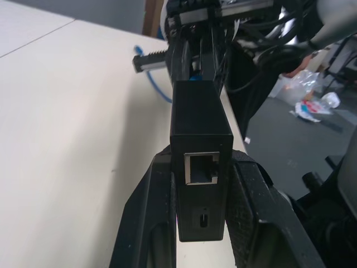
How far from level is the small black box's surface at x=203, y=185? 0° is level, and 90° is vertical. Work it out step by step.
Normal (right, down, forward): x=-0.01, y=0.41, z=-0.91
Up: x=0.25, y=-0.76, z=-0.60
Result: 76°
